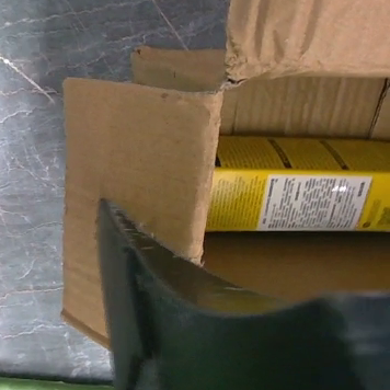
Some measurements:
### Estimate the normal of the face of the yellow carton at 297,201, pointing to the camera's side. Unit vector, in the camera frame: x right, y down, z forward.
x=0.28, y=0.42, z=-0.86

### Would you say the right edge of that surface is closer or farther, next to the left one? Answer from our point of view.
farther

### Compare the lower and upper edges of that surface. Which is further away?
the lower edge

